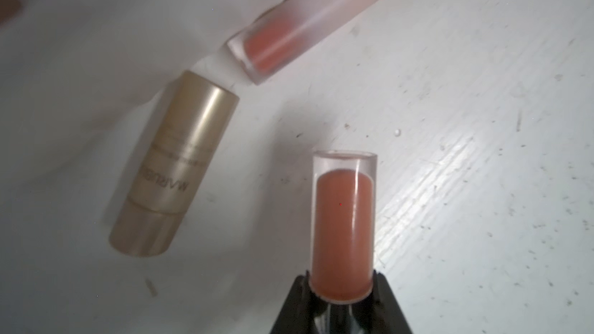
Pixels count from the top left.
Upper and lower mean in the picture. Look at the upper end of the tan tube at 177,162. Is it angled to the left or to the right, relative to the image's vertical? right
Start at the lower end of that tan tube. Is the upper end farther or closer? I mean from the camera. closer
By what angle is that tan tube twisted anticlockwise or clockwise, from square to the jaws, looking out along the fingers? clockwise by 29 degrees
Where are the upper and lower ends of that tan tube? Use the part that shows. 215,84 and 131,255
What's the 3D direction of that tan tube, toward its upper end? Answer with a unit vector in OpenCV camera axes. x=0.43, y=-0.90, z=-0.08
